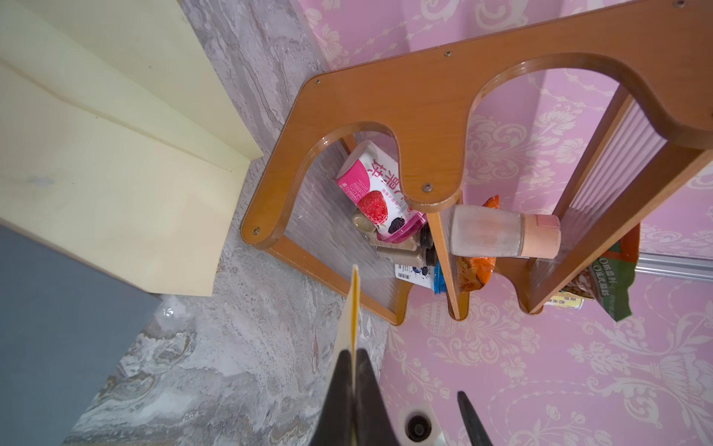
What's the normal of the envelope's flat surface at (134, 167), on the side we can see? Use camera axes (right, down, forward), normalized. x=0.90, y=0.07, z=-0.44
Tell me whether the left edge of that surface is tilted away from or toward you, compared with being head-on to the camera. toward
